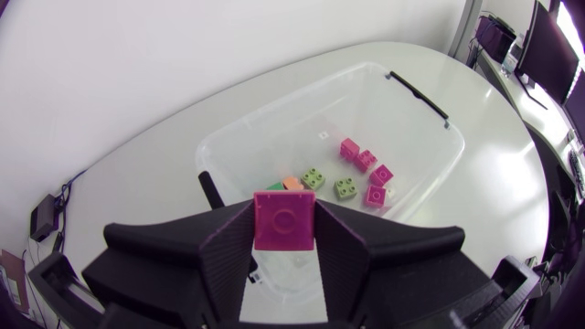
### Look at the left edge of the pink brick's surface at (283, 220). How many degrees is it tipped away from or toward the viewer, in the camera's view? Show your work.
Normal (right, down, forward): [-0.02, 0.05, -1.00]
Result: Away from the viewer by 4°.

